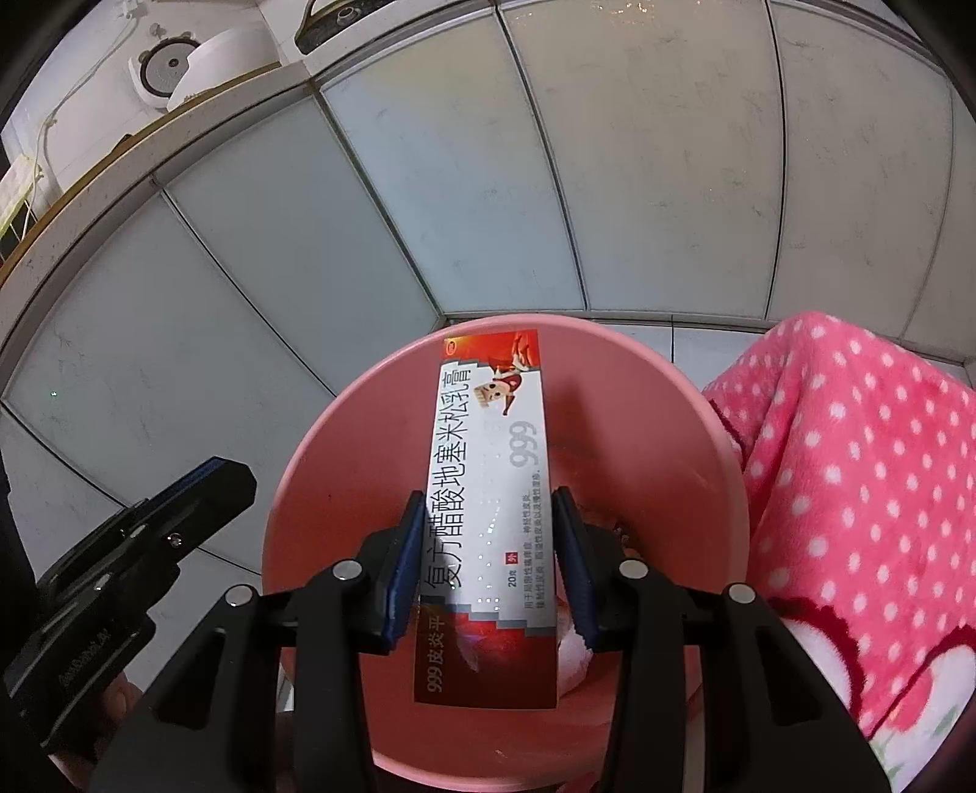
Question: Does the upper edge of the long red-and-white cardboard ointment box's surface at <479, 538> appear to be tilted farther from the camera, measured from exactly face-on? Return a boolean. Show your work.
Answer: Normal (right, down, forward): x=-0.17, y=-0.58, z=-0.80
Result: true

